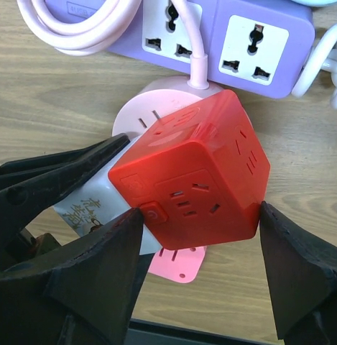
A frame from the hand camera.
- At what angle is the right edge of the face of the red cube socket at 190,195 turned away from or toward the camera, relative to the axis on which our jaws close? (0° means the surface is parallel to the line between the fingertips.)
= Toward the camera by 11 degrees.
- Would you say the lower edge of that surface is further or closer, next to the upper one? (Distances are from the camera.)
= Further.
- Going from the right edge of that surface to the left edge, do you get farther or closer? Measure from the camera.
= Farther.
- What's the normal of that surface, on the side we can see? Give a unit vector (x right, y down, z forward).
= (-0.31, 0.58, -0.76)
